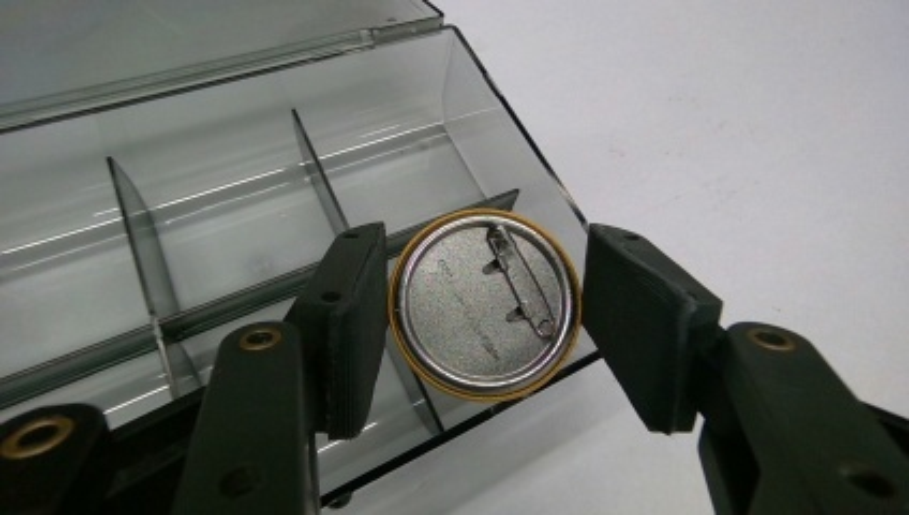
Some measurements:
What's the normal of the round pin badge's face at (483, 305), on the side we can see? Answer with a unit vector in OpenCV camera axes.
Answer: [0.00, -0.21, -0.98]
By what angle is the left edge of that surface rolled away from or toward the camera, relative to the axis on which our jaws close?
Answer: 0 deg
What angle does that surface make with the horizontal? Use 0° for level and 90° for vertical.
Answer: 15 deg
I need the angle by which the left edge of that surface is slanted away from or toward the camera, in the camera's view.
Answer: toward by 4 deg
